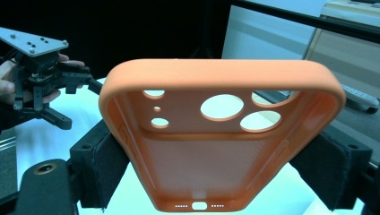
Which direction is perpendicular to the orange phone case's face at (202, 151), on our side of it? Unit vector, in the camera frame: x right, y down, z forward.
x=0.00, y=0.73, z=-0.68
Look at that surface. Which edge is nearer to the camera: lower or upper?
Upper.
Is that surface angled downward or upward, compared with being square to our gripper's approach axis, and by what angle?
Down by 29 degrees.
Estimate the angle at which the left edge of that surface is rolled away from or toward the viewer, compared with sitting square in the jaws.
0 degrees.
